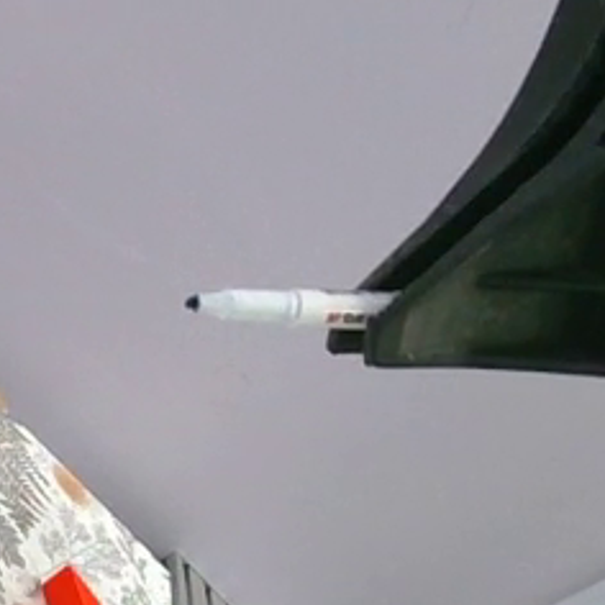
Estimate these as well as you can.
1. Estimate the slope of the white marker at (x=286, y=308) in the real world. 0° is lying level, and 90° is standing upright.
37°
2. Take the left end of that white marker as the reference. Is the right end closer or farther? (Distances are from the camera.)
Farther
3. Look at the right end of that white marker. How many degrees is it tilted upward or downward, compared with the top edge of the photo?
3° down
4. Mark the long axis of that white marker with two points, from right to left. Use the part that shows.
(x=391, y=312) and (x=185, y=303)
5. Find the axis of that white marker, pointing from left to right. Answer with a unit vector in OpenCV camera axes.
[0.88, 0.07, 0.47]
